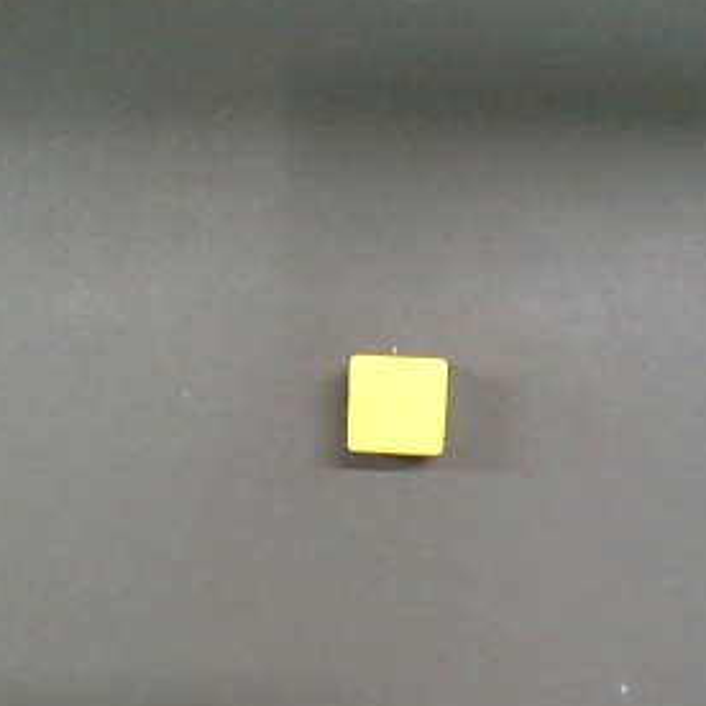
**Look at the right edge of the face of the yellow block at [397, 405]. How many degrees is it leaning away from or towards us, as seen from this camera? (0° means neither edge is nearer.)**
towards us by 2 deg

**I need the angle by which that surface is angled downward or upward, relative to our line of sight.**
0 deg

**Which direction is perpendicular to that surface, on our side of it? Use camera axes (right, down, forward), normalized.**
x=-0.08, y=-0.06, z=-1.00

